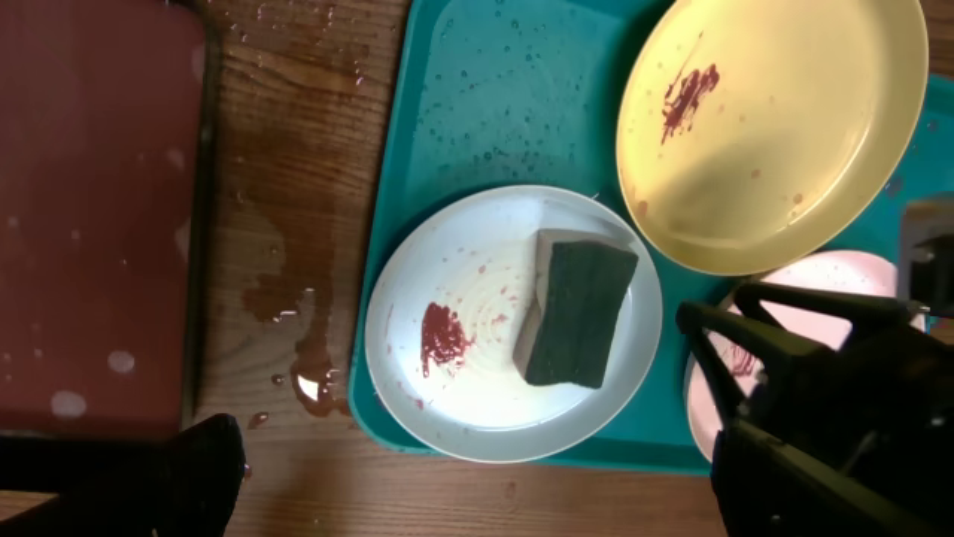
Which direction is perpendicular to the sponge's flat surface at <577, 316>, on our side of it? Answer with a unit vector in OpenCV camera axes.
x=0.18, y=0.30, z=-0.94
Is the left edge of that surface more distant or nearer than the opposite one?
Nearer.
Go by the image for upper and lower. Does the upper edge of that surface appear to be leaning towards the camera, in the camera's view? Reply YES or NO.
YES
